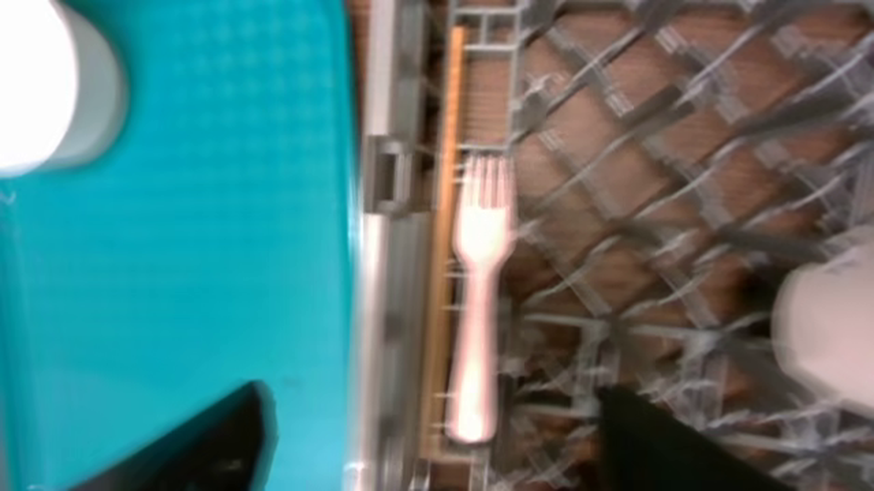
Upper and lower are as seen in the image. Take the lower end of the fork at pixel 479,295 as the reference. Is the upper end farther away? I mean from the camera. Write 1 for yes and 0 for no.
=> 0
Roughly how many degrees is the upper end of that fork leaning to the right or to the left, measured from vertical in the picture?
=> 3 degrees right
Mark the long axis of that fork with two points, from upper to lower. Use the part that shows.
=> 487,156 and 470,443
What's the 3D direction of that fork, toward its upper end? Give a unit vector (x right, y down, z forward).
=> x=0.02, y=-0.95, z=-0.31
